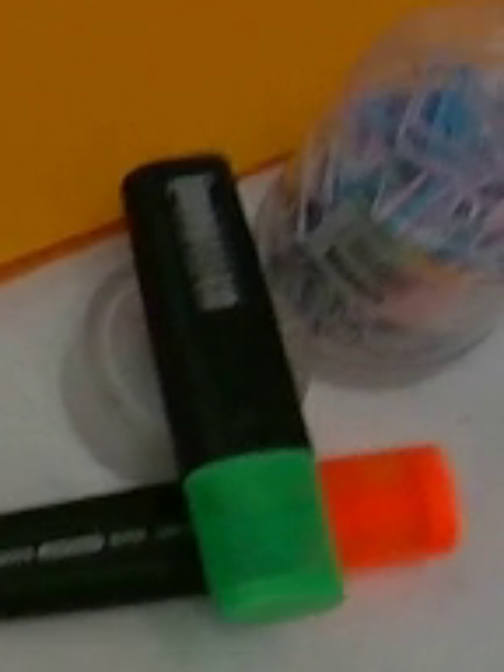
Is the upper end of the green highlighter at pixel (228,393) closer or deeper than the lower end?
Deeper

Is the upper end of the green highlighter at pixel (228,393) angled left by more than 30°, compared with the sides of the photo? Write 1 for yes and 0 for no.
0

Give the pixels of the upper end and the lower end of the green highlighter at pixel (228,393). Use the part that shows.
(172,155) and (280,620)

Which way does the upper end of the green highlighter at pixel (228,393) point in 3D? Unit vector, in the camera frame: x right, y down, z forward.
[-0.25, -0.87, 0.43]

